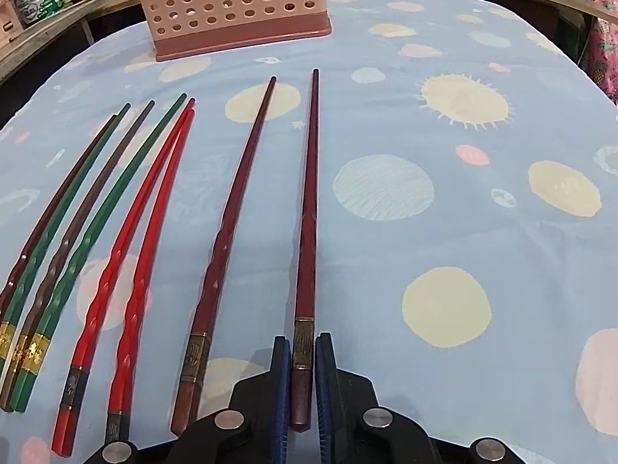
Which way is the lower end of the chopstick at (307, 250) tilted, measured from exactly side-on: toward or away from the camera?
Toward
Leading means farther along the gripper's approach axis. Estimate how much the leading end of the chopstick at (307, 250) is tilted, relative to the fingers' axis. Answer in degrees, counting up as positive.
40
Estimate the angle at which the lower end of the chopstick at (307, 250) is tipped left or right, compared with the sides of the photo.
Left by 2 degrees
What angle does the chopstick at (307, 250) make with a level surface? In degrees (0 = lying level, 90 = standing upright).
0 degrees
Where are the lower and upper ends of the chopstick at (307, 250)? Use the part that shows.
(299, 431) and (315, 69)
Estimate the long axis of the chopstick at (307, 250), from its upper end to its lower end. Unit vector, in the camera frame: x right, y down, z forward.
(-0.03, 0.77, -0.63)
